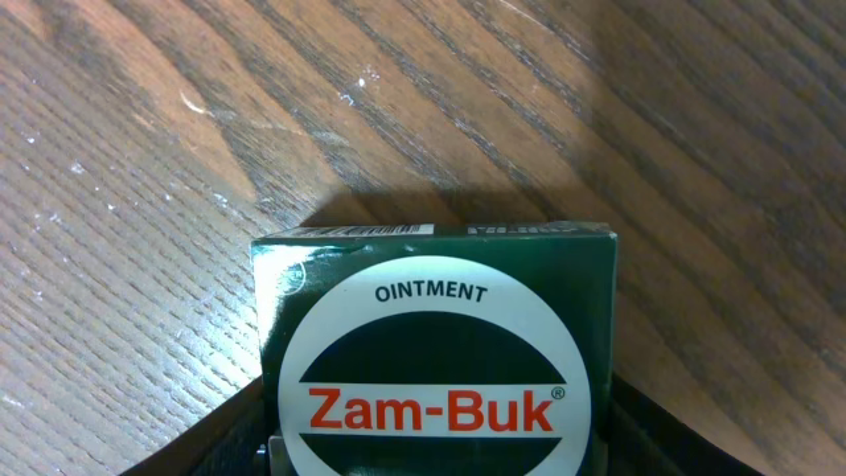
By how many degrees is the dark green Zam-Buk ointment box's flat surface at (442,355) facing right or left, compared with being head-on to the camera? left by 2°
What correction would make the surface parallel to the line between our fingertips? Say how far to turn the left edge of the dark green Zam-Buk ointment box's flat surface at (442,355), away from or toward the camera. turn it toward the camera by 4°
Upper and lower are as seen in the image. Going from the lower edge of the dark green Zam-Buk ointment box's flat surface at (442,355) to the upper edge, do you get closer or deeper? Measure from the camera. closer
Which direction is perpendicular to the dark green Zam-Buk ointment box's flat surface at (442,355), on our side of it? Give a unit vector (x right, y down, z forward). (-0.07, 0.09, -0.99)
